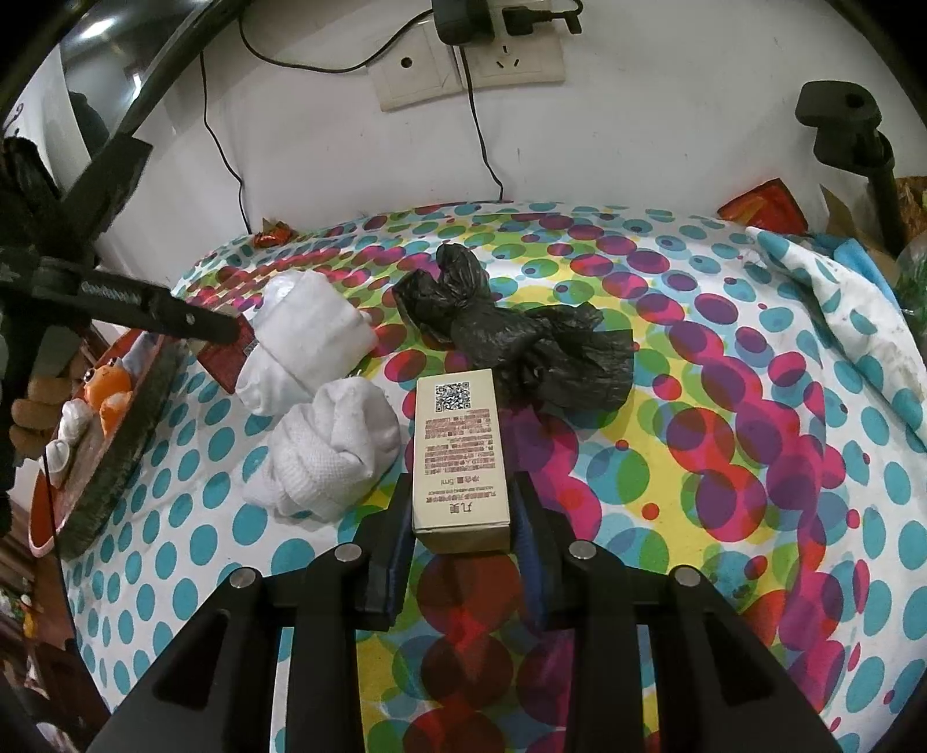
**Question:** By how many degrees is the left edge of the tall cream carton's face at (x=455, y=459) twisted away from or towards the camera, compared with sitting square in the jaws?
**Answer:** Away by 7 degrees.

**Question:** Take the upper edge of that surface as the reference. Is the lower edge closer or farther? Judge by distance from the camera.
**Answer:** Closer.

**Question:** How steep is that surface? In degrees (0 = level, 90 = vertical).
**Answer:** 7 degrees.

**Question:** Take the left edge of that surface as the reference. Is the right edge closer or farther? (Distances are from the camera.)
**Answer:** Closer.

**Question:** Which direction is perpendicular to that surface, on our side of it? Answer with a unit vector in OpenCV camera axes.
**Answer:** x=-0.11, y=-0.64, z=-0.76

